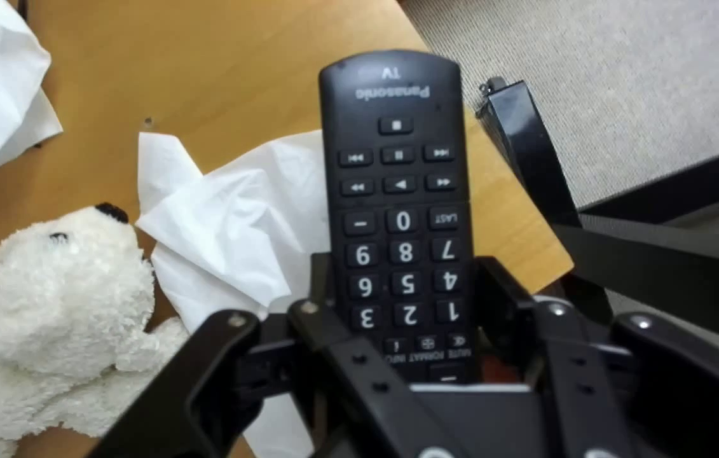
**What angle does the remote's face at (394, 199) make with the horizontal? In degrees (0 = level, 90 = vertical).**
12 degrees

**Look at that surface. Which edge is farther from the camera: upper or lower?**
upper

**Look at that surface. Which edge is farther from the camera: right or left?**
right

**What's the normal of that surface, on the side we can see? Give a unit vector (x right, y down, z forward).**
x=0.17, y=-0.08, z=-0.98

